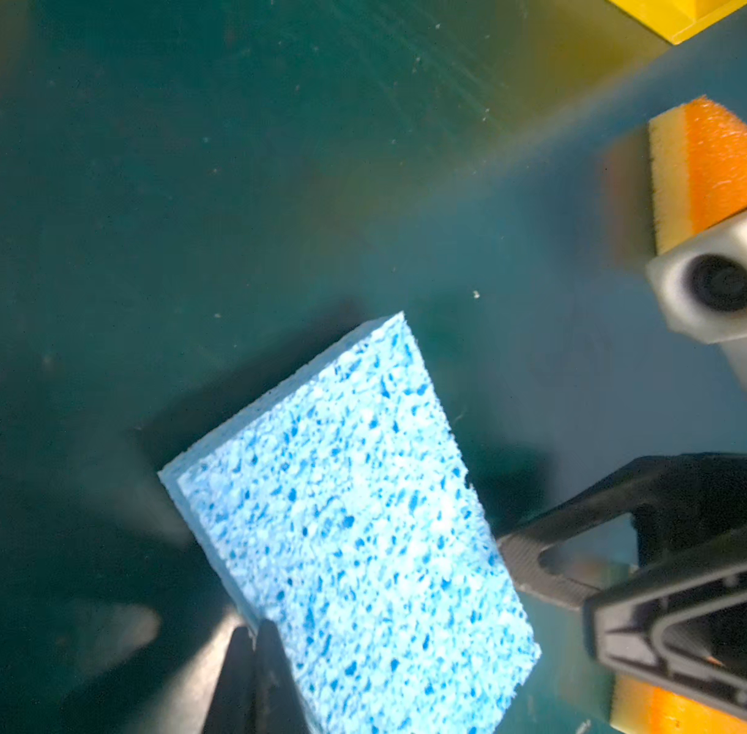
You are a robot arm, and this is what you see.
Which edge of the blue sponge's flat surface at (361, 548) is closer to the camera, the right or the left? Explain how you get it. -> Normal (right, down, forward): x=0.67, y=-0.12, z=-0.74
Result: left
